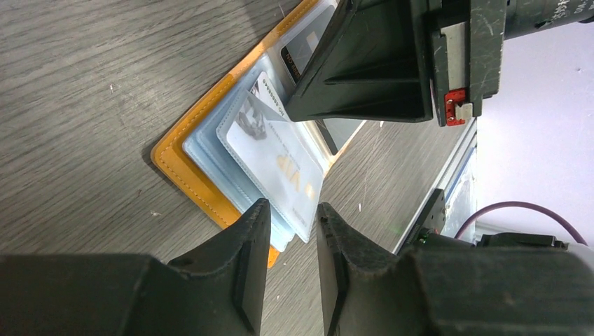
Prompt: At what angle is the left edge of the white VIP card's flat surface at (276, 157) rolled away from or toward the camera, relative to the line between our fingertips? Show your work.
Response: Normal (right, down, forward): x=0.82, y=-0.07, z=-0.57
Line between the fingertips: x=1.00, y=0.00, z=0.00
Result: Toward the camera by 55°.

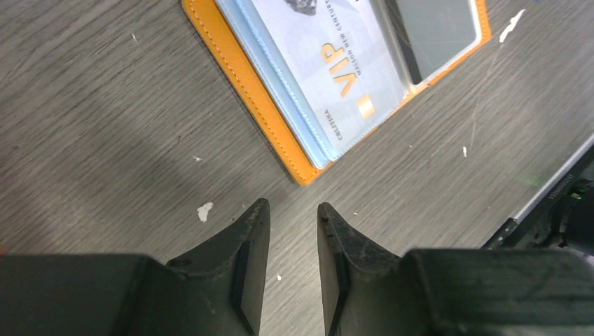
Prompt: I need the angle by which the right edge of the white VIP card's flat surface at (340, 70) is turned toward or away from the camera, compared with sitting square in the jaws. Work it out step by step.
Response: Normal (right, down, forward): x=0.38, y=0.24, z=-0.89
Line between the fingertips: x=1.00, y=0.00, z=0.00
Result: Away from the camera by 23°.

